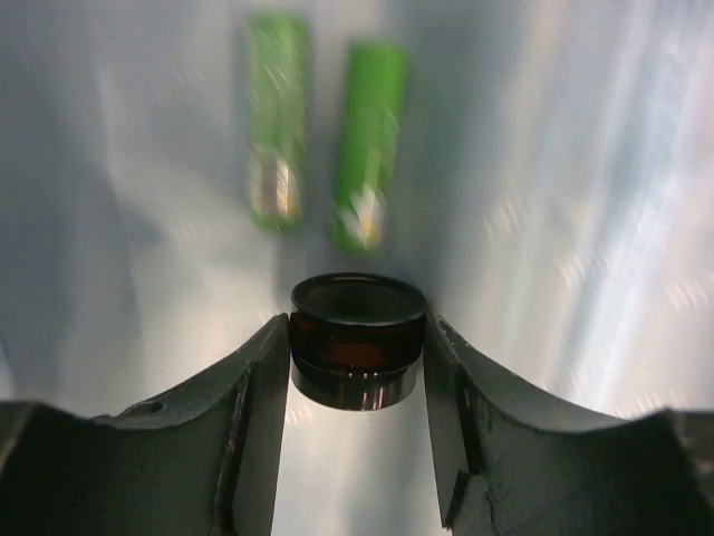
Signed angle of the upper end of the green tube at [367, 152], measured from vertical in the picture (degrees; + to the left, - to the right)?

-6

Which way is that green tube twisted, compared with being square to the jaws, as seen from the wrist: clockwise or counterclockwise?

CW

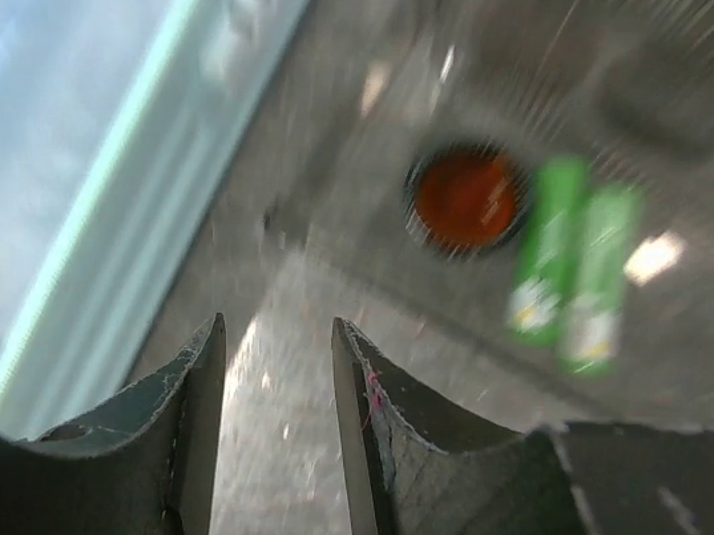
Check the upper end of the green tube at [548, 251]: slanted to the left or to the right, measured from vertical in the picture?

right

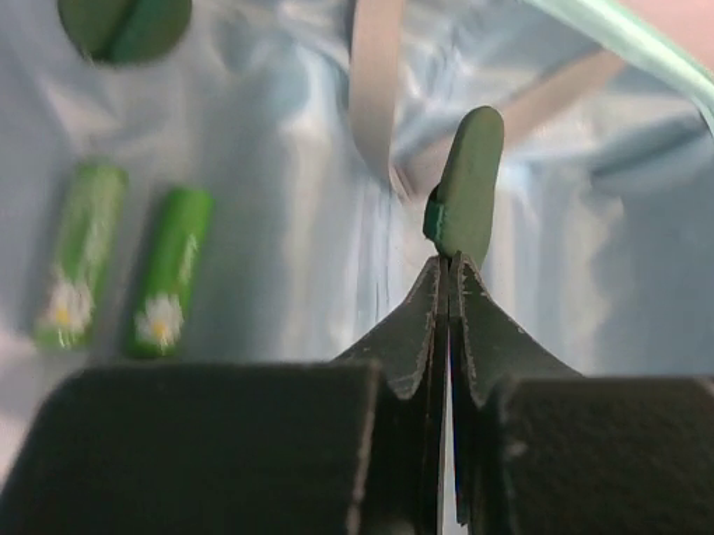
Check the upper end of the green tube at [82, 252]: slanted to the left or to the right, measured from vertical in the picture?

right

